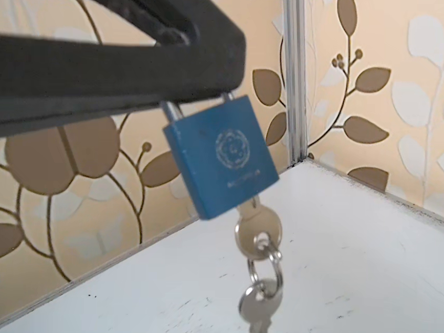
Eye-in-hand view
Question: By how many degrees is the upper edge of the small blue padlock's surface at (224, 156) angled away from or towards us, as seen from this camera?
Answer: Away by 7 degrees.

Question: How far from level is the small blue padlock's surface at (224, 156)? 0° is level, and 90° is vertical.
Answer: 63 degrees.

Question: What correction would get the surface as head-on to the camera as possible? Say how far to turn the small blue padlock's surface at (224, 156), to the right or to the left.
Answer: Turn it left by 23 degrees.

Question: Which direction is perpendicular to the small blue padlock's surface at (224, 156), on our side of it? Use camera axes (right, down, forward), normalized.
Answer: (0.38, -0.09, -0.92)

